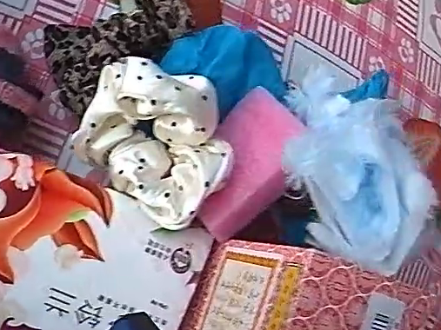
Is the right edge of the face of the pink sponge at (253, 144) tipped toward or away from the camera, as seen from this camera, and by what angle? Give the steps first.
Normal (right, down, forward): x=-0.36, y=-0.44, z=-0.82
Result: 21 degrees toward

